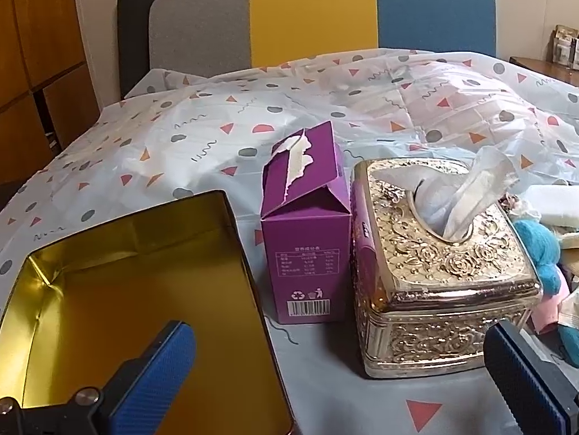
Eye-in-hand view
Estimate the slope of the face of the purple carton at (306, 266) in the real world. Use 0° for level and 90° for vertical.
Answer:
89°
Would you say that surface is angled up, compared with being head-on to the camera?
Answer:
No
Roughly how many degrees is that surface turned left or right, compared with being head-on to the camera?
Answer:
3° right
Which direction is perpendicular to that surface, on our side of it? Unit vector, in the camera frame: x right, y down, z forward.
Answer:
(0.00, 0.60, -0.80)
